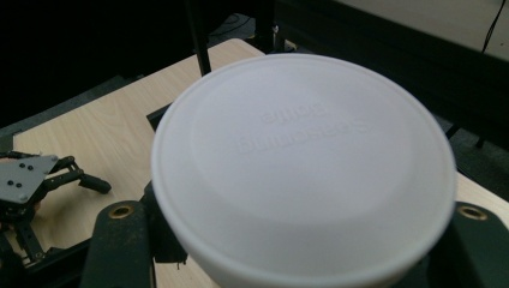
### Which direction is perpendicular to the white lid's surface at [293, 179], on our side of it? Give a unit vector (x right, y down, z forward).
x=-0.01, y=-0.62, z=-0.79

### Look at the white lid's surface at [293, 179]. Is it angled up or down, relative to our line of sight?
Up

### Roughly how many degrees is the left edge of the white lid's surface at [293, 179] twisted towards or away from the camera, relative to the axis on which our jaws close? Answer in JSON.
{"direction": "away", "degrees": 1}

